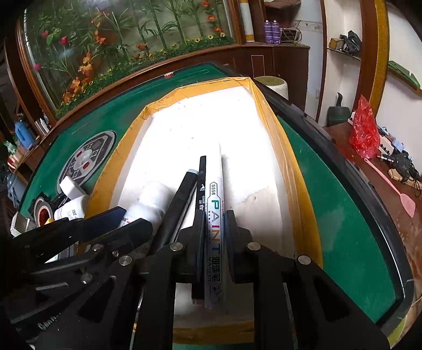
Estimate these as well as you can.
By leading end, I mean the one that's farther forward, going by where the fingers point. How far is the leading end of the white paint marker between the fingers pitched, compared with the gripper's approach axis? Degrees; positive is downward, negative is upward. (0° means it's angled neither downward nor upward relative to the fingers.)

-39

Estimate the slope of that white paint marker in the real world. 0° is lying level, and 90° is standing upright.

3°

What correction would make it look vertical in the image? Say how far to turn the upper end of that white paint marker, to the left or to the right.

0°

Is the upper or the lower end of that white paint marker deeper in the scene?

upper

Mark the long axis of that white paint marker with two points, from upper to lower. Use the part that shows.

column 213, row 142 and column 214, row 309

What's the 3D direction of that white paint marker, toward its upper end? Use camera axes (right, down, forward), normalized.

x=0.00, y=-0.80, z=0.59

